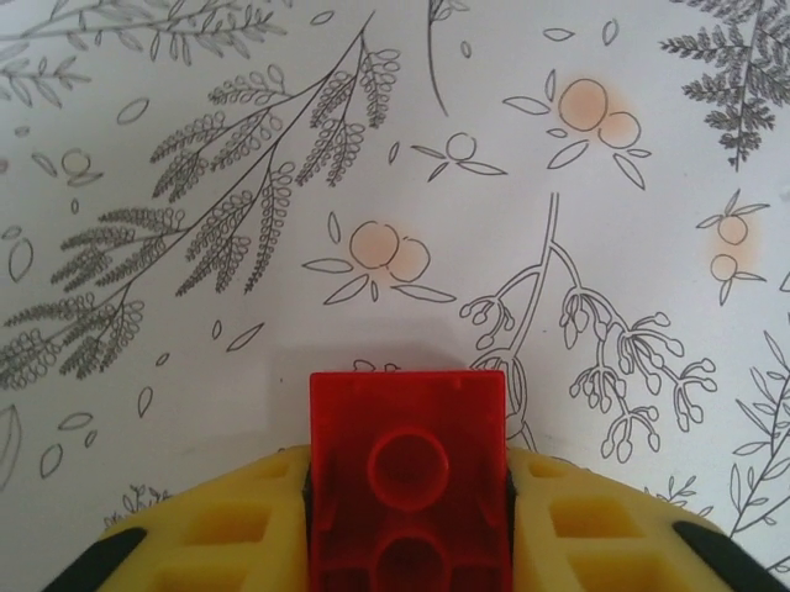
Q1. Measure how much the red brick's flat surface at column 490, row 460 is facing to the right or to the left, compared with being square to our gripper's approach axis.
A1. 1° to the right

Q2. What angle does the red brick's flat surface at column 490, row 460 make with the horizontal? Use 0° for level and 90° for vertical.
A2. 6°

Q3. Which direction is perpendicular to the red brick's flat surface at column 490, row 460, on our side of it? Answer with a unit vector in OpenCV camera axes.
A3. [-0.01, -0.03, -1.00]

